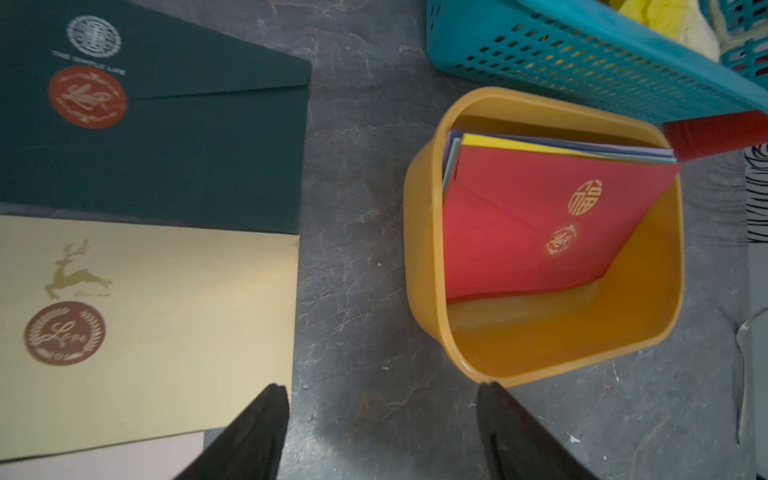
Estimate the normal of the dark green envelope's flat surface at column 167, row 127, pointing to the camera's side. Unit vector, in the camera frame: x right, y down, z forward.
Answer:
[0.37, -0.02, -0.93]
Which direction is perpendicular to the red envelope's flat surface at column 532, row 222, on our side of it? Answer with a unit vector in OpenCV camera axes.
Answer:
[0.30, 0.50, -0.81]
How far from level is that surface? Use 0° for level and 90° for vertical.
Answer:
31°.
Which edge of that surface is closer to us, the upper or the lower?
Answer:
Upper.
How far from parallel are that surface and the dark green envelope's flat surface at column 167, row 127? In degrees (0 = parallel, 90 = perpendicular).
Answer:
31°.
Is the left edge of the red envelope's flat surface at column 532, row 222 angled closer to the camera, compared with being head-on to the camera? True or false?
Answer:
True.
